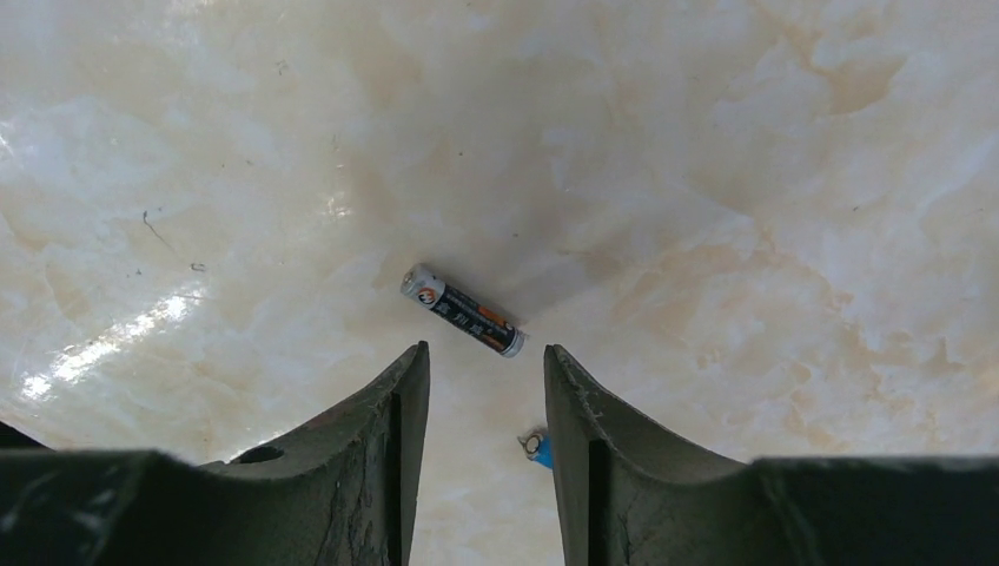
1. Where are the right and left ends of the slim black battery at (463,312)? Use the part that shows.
(521,348) and (405,275)
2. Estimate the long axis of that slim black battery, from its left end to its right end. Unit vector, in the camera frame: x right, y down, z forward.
[0.75, 0.51, 0.43]
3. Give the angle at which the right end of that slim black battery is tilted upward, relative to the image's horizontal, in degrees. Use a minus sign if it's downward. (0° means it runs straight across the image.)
-32
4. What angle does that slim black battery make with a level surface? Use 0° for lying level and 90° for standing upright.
1 degree
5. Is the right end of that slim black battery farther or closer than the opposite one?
Farther
